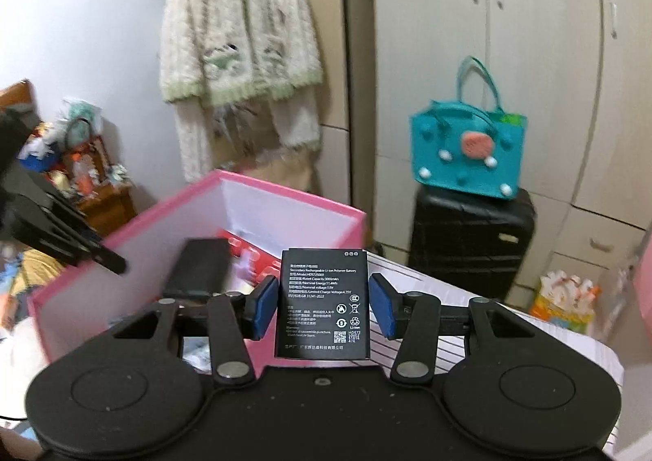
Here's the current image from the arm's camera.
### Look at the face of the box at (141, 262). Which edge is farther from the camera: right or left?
The right edge.

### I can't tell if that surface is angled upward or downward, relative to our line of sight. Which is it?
Down.

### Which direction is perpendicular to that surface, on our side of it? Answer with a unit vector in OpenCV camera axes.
(0.86, 0.27, -0.44)

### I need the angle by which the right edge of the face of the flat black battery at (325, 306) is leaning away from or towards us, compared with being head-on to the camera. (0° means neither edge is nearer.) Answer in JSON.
{"direction": "towards", "degrees": 2}

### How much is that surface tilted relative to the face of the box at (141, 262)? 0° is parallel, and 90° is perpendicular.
77°.

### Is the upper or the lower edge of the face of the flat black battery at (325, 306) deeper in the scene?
The upper edge.

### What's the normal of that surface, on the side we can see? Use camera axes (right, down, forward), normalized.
(-0.03, -0.48, -0.88)

